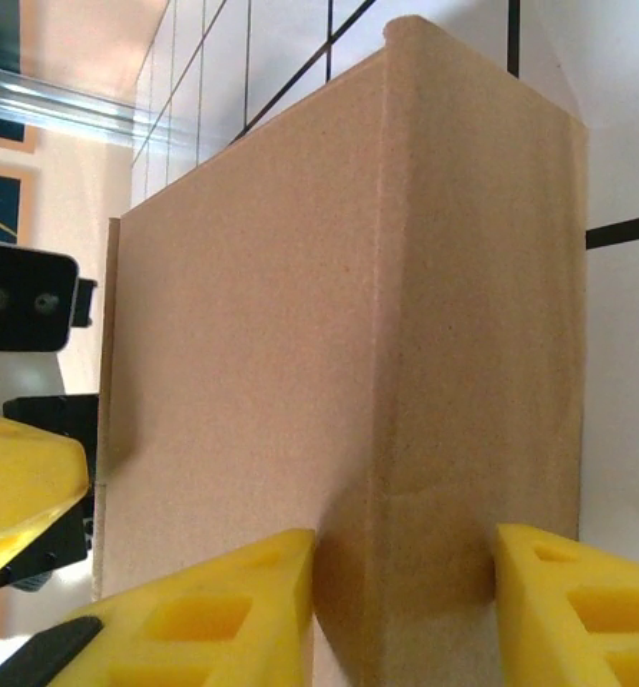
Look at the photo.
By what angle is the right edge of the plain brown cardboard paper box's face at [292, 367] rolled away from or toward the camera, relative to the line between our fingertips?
48° toward the camera

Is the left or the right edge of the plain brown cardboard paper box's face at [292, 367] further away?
the left edge

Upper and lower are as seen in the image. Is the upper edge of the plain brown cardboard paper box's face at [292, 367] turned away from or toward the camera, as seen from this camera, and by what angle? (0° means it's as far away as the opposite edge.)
5° away from the camera

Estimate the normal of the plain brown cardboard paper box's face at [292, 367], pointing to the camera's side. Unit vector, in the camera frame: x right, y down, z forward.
(-0.83, -0.07, -0.55)

